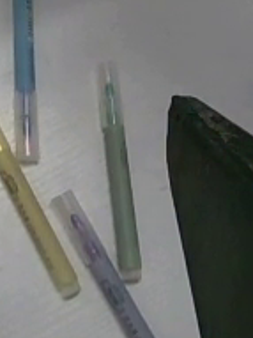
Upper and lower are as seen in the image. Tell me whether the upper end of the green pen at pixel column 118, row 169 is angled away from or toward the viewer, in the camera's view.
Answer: away
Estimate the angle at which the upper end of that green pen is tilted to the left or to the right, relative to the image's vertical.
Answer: 7 degrees left
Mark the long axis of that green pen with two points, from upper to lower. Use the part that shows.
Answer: column 105, row 62 and column 132, row 282
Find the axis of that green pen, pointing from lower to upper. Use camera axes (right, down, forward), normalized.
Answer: (-0.11, -0.97, 0.20)
